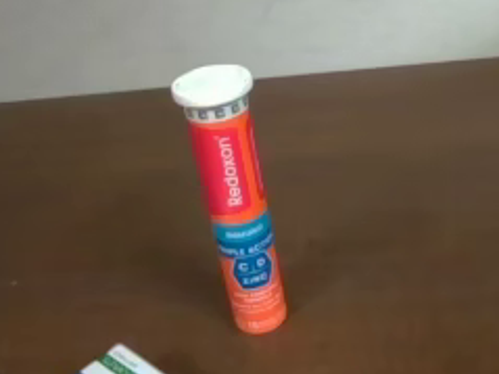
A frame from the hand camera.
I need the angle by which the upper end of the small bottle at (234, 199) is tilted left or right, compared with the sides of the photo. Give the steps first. Ends: upper (203, 67); lower (266, 332)
Result: Left by 13°
